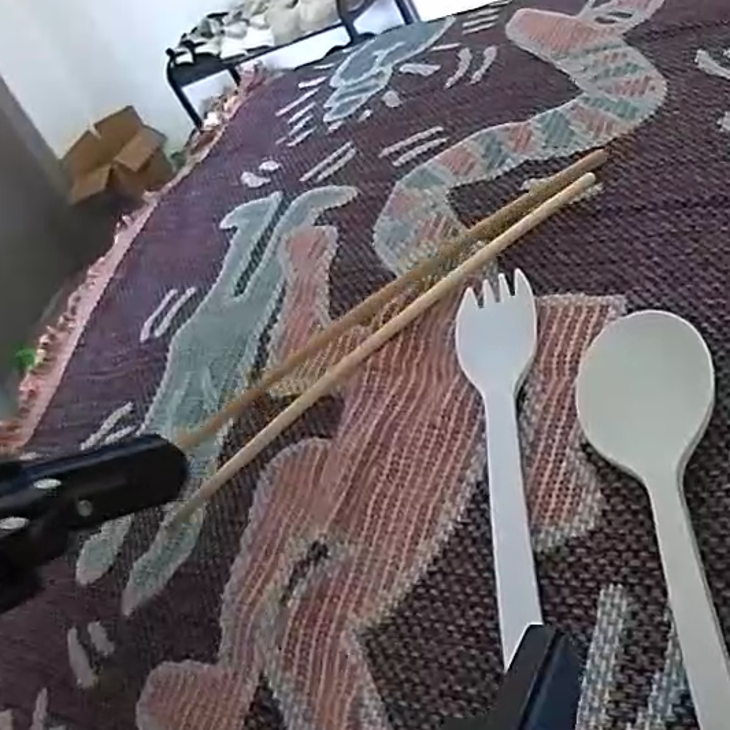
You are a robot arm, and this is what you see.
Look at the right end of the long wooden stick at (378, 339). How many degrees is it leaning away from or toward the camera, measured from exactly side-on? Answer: away by 7 degrees
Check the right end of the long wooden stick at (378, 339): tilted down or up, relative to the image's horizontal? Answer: up
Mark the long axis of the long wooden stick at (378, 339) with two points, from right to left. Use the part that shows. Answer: (594, 175) and (177, 518)
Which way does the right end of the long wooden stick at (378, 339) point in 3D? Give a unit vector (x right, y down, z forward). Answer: (0.78, -0.63, 0.07)
